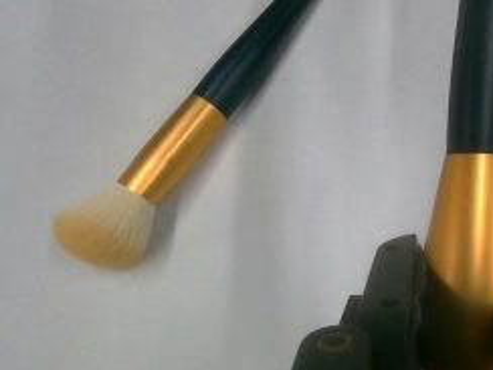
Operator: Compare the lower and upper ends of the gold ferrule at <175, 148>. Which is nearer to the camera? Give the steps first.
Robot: Ends: upper <212, 104>; lower <137, 193>
Axis, lower to upper (right, down, forward): [0.57, -0.80, 0.19]
Result: lower
